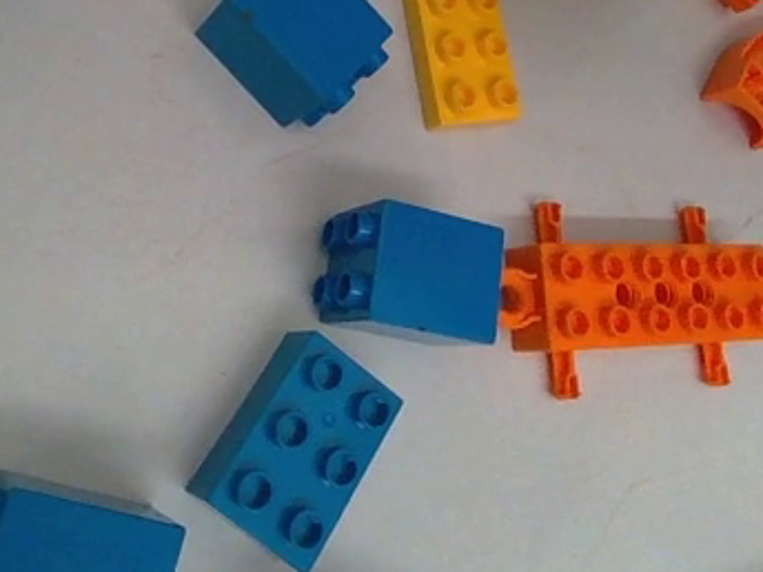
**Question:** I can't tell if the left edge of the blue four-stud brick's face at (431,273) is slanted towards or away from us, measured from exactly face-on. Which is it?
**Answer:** towards

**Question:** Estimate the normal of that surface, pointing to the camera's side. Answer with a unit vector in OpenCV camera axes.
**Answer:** (0.46, -0.05, -0.89)

